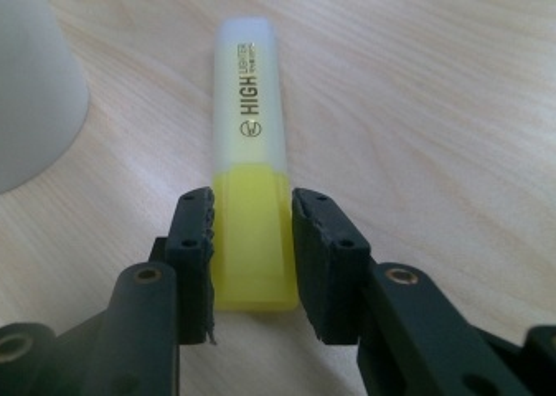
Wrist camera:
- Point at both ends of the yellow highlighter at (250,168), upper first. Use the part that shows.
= (241,18) and (257,310)
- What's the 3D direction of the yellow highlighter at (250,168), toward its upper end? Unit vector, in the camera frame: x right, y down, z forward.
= (-0.08, -0.90, 0.43)
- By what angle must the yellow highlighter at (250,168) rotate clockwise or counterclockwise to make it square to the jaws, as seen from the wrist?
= turn it 1 degree CW
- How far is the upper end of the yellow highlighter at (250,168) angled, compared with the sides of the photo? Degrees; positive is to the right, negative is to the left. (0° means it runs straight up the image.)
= -3
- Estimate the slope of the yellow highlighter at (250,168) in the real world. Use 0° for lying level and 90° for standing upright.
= 2 degrees
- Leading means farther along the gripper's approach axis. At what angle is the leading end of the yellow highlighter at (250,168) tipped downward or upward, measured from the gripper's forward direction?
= 46 degrees up
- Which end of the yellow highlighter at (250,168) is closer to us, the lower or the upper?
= lower
